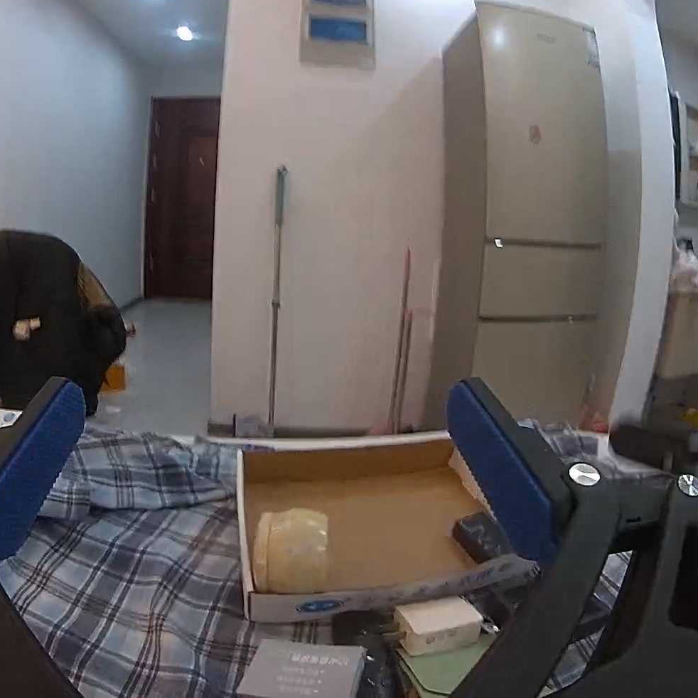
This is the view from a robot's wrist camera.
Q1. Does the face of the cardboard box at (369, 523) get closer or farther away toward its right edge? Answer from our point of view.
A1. farther away

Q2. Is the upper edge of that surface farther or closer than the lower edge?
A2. farther

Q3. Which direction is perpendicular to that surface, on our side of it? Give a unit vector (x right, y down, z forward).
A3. (0.10, -0.93, -0.34)

